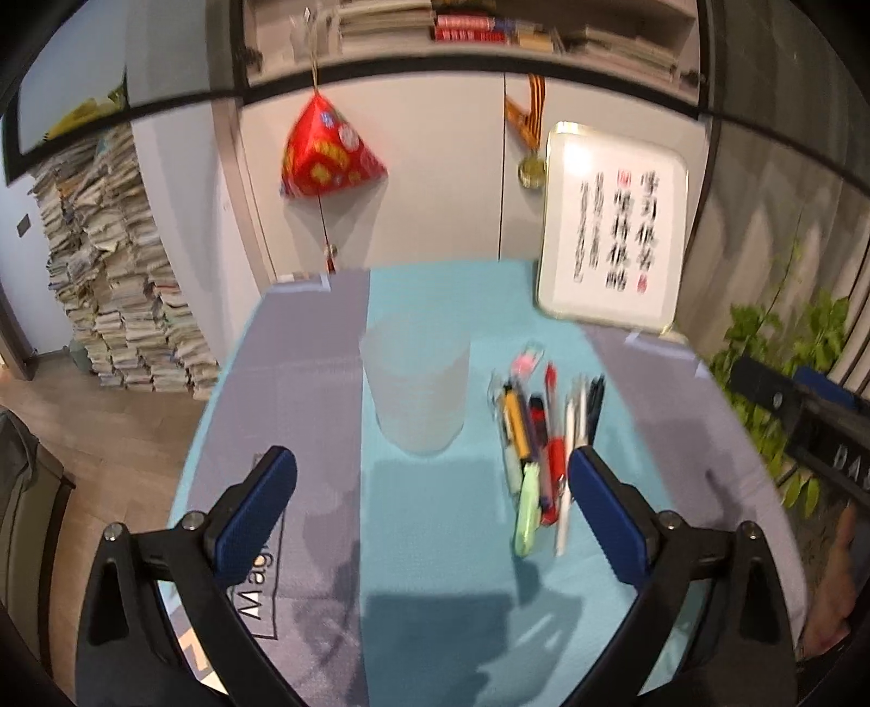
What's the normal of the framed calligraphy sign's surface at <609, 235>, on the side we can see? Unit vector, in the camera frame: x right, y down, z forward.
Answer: (-0.23, 0.29, -0.93)
